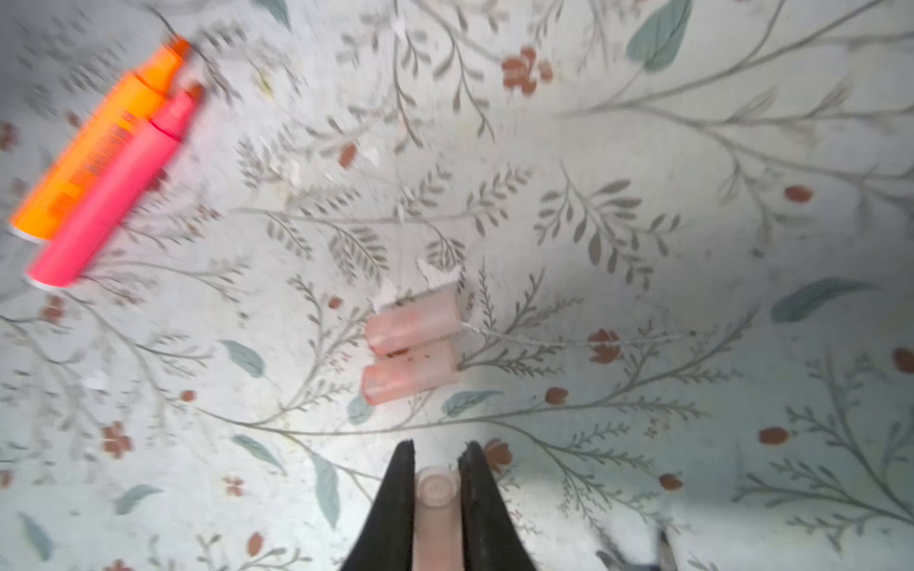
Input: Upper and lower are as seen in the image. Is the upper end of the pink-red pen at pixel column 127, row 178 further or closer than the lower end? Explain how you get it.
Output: Ends: upper column 201, row 84; lower column 42, row 287
Axis, lower to upper (right, down, forward): [0.71, -0.70, -0.07]
Result: Closer.
